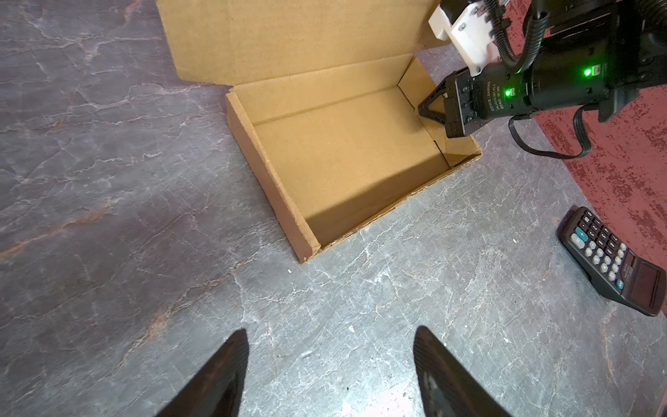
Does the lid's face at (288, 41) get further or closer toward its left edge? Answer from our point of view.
Closer.
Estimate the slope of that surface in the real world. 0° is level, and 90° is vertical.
89°.
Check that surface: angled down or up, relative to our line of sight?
Down.
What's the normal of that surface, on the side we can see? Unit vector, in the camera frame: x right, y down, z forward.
[0.49, 0.86, -0.15]
